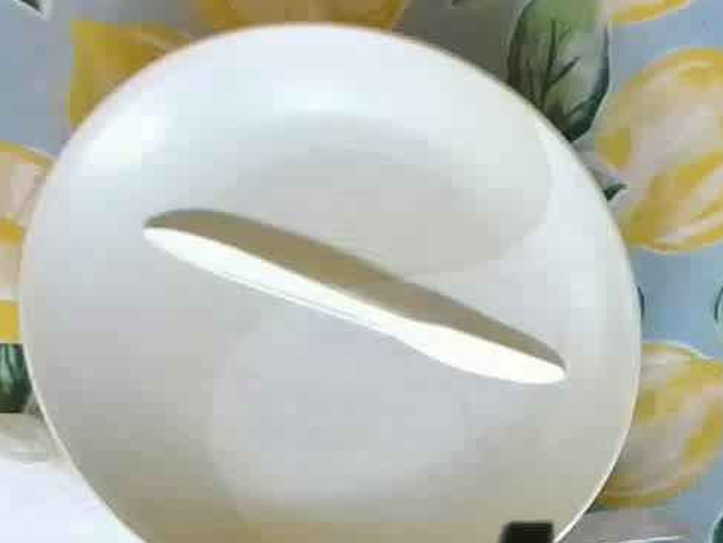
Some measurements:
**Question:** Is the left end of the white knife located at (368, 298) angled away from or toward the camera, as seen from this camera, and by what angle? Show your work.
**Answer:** Ends: left (150, 211); right (564, 377)
Axis, right to left (right, down, forward): [-0.93, -0.37, 0.02]
Result: 0°

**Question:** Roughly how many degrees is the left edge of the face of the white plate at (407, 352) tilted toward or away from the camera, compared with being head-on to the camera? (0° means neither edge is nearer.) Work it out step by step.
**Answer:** Normal (right, down, forward): [-0.25, 0.20, -0.95]
Result: 12° away from the camera

